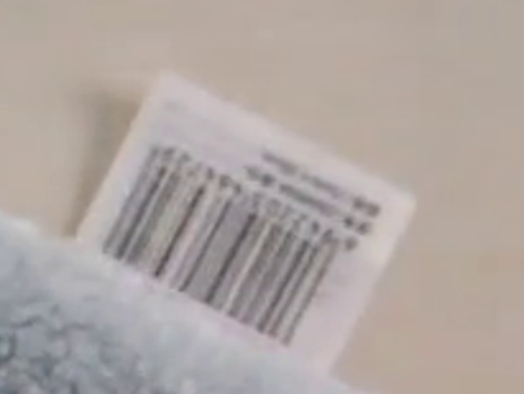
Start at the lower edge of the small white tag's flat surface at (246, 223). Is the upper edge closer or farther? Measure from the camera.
Farther

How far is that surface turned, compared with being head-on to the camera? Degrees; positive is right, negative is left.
0

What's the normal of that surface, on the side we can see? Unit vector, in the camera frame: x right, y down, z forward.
(0.01, -0.19, -0.98)

